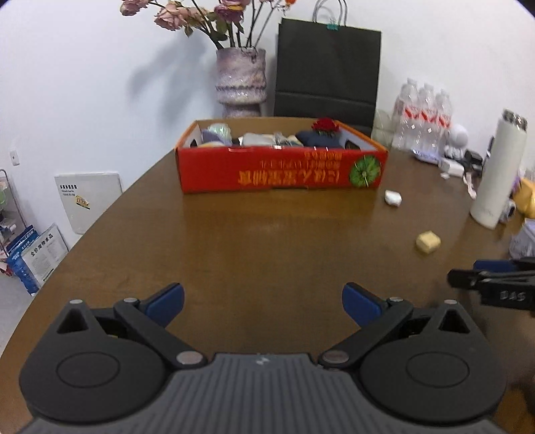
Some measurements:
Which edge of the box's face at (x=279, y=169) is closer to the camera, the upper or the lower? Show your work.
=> Normal (right, down, forward): x=0.14, y=0.60, z=-0.79
Result: the upper edge
